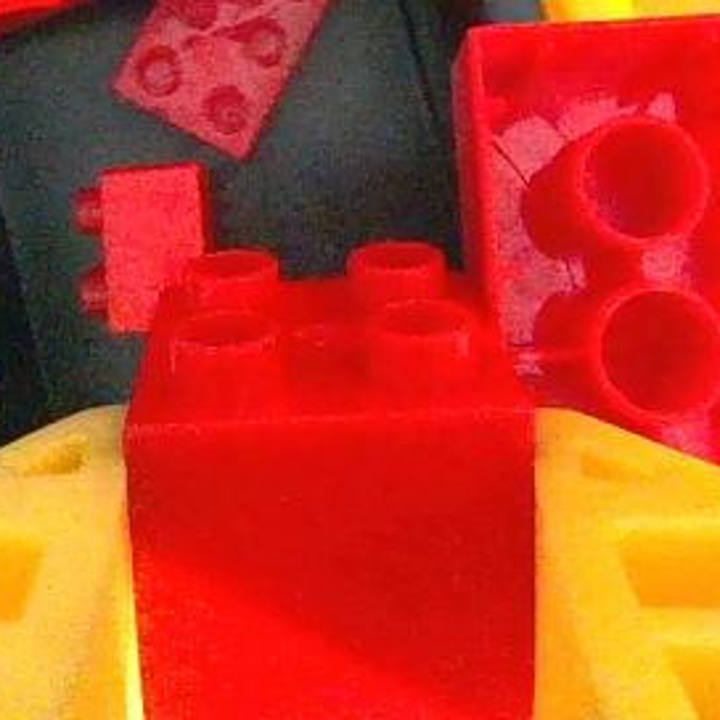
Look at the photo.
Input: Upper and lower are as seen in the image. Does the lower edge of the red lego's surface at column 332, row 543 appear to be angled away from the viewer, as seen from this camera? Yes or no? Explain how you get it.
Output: Normal (right, down, forward): x=0.07, y=0.39, z=-0.92
Result: Yes
